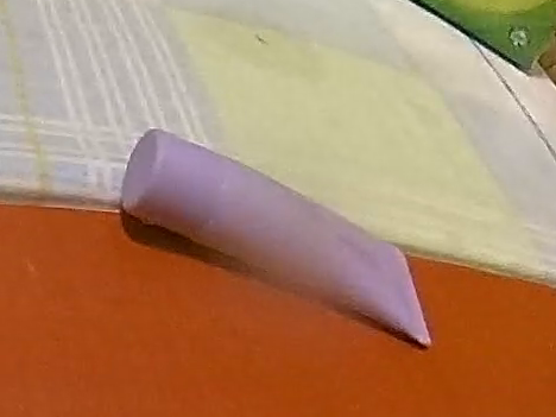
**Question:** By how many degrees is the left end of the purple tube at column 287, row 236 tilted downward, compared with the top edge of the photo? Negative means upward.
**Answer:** -28

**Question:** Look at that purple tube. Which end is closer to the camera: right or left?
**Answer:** Left

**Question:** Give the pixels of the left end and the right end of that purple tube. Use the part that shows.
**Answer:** column 129, row 158 and column 438, row 324

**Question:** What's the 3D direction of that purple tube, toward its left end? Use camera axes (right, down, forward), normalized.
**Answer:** x=-0.81, y=-0.41, z=-0.42

